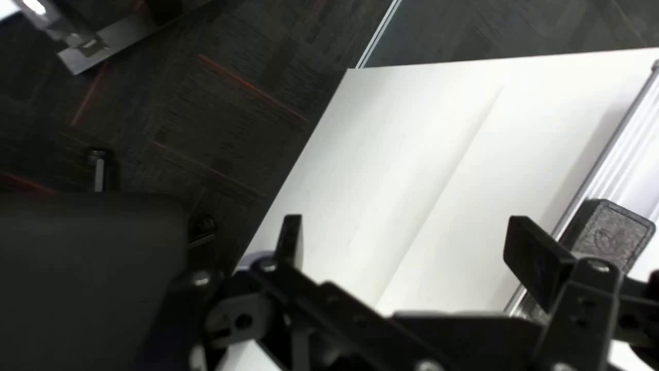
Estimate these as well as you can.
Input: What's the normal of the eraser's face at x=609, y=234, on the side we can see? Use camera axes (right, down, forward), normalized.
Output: [-0.17, -0.11, -0.98]
